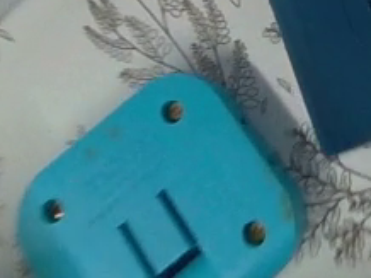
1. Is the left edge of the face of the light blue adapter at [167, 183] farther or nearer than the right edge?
farther
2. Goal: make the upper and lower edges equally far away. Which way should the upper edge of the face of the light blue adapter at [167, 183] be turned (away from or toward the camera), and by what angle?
turn it 4 deg away from the camera
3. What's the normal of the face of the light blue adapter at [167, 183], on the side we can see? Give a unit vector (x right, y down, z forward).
[-0.30, 0.02, -0.95]
